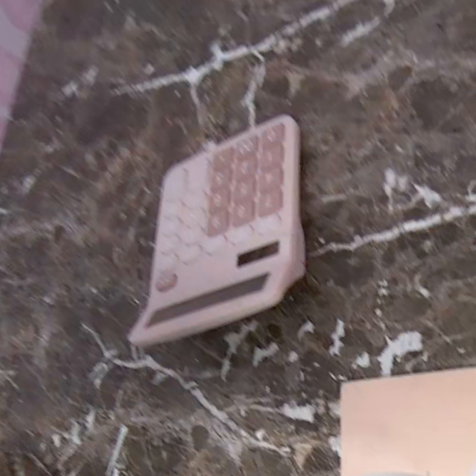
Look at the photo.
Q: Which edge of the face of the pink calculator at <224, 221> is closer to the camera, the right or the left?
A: the right edge
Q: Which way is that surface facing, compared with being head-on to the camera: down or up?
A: up
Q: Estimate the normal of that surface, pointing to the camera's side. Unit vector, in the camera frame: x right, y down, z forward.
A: x=-0.62, y=-0.48, z=-0.62
